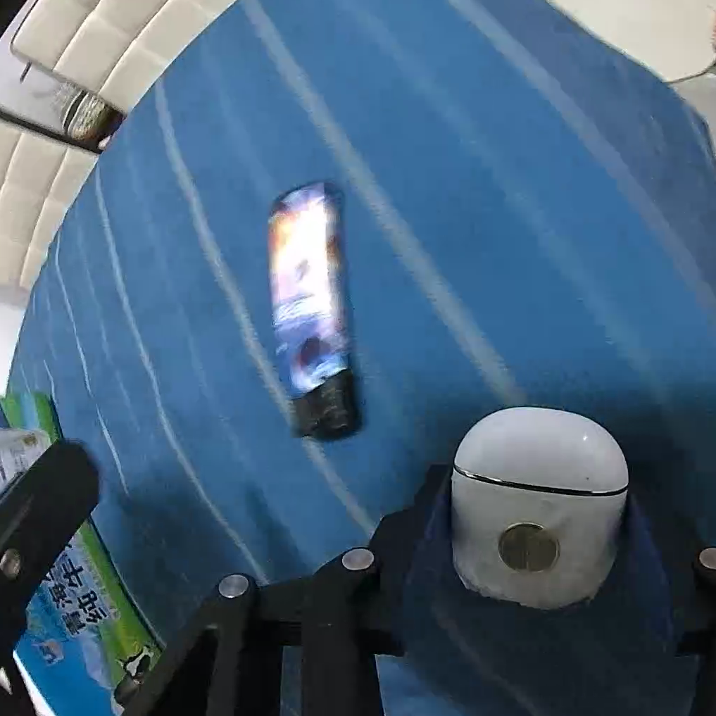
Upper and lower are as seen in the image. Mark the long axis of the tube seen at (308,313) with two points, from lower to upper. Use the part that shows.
(328,440) and (301,185)
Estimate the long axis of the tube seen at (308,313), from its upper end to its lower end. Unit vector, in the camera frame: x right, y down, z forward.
[0.15, 0.99, 0.03]
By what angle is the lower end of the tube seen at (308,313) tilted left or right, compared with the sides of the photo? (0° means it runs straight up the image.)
Right by 6 degrees.
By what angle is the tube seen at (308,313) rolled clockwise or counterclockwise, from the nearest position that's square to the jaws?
Counterclockwise by 7 degrees.
